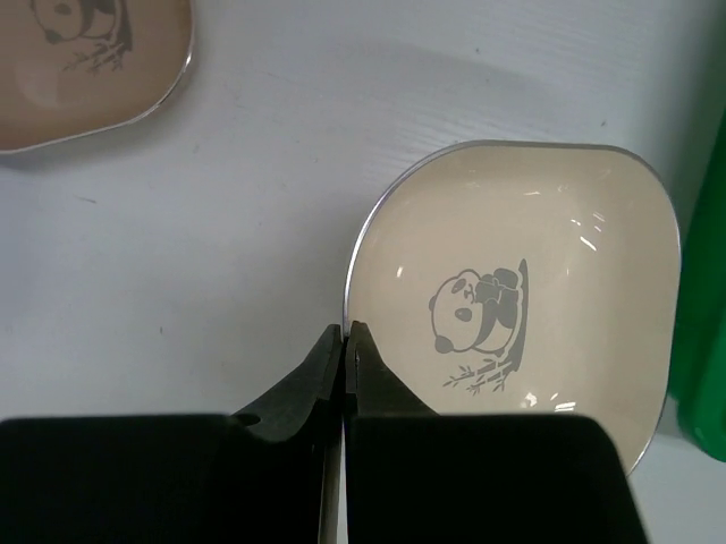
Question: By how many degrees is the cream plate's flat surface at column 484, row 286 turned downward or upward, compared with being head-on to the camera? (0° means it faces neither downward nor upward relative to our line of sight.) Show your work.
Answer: Normal (right, down, forward): (0.22, 0.15, -0.96)
Result: Down by 12 degrees.

